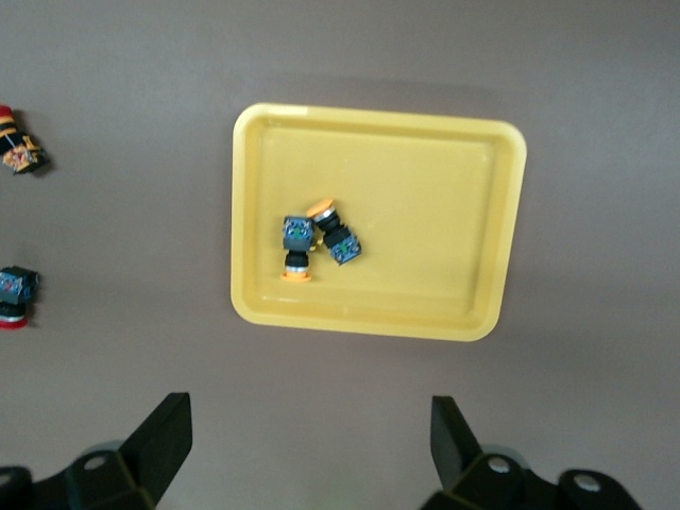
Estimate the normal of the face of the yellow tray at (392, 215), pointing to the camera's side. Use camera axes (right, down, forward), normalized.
[-0.04, 0.22, -0.97]
